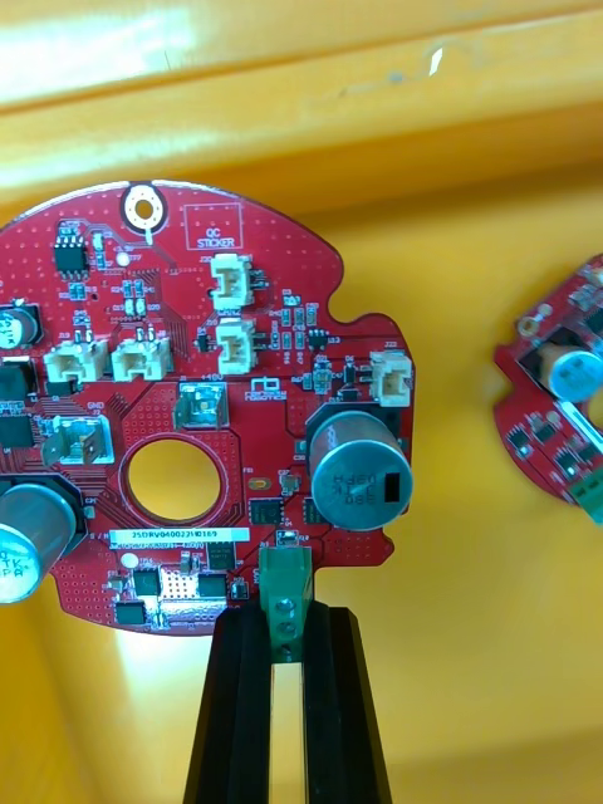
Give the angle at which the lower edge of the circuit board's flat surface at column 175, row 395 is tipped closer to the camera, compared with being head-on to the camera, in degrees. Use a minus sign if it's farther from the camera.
-19
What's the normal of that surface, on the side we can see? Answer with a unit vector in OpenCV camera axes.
[0.04, 0.34, -0.94]
